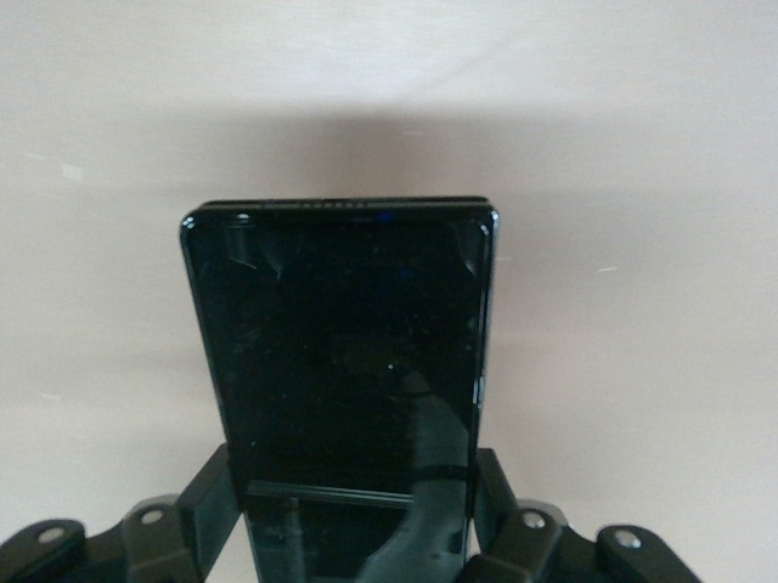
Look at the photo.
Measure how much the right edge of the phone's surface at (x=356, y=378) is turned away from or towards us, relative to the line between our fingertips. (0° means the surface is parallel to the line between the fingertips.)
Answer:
3° towards us
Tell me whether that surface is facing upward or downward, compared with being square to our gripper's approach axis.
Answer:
Downward
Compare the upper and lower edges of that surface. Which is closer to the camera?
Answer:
The upper edge
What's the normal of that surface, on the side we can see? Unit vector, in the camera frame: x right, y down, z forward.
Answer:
[-0.05, 0.39, -0.92]
